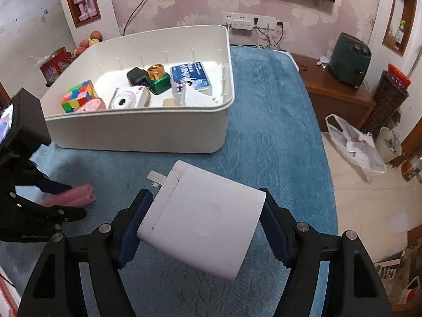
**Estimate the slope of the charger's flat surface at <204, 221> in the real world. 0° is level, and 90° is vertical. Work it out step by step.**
Normal (right, down, forward): (0.02, -0.47, -0.88)
Up: (-0.03, -0.52, -0.85)
Result: 4°.

